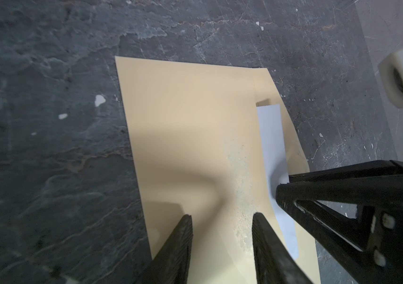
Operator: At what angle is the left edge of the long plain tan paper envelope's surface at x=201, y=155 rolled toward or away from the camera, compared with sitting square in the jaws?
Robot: 31 deg toward
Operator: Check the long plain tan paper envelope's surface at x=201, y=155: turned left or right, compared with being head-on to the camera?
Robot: right
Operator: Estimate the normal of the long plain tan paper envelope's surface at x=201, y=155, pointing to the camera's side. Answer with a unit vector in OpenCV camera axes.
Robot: [0.41, -0.15, -0.90]
